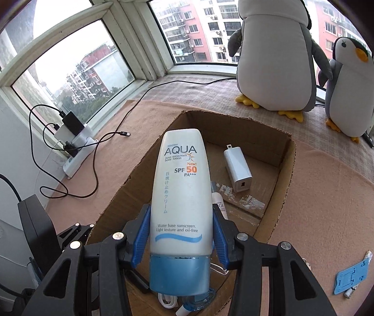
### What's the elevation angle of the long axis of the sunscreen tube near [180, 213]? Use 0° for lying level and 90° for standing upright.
4°

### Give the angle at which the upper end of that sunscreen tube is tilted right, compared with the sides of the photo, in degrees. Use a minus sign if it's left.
0

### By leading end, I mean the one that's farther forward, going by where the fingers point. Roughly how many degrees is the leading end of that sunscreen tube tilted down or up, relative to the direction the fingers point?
up by 48°

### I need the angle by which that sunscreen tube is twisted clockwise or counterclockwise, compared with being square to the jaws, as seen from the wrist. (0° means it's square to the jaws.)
0°

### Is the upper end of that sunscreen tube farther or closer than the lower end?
farther

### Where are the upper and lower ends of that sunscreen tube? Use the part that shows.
[180, 128] and [181, 296]

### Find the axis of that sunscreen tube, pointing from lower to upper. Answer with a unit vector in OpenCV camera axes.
x=-0.02, y=-0.85, z=0.52

